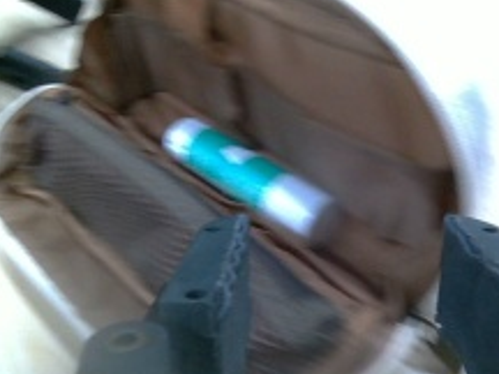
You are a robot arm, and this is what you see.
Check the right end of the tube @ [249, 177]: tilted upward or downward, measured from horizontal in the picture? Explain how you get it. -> Ends: right [328, 222]; left [166, 130]
Result: Down.
